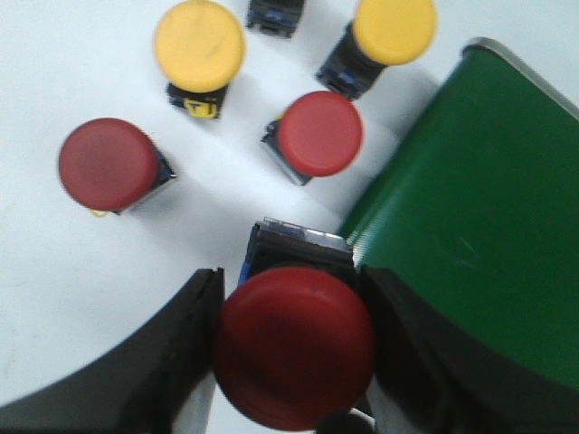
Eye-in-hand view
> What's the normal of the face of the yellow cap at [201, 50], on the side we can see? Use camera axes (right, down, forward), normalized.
x=0.12, y=0.07, z=-0.99
